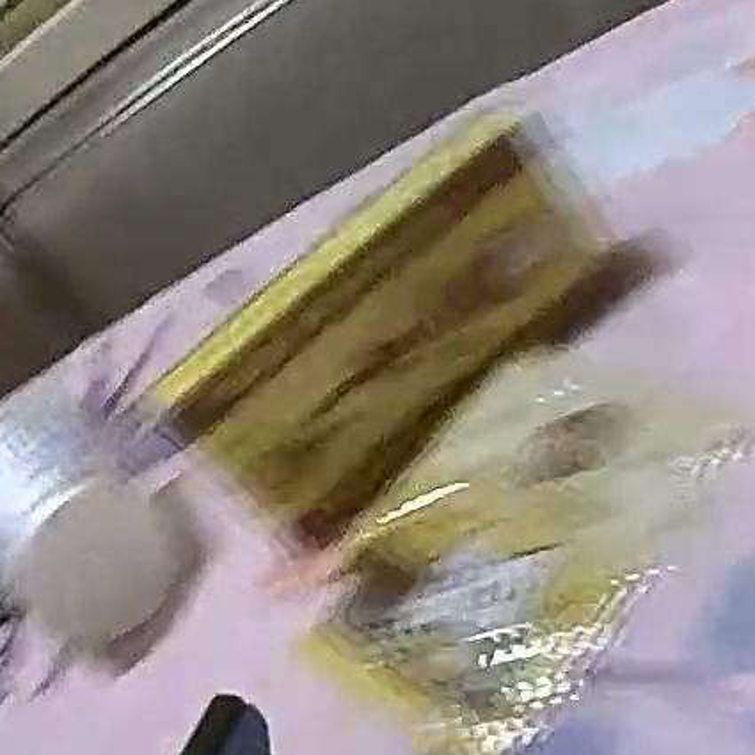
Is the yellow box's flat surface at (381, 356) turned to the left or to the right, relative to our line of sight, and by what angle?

19 degrees right.

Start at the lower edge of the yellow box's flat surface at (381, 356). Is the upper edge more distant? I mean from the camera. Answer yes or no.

No.

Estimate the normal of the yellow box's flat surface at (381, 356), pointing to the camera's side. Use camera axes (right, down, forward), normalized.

[0.31, 0.32, -0.89]

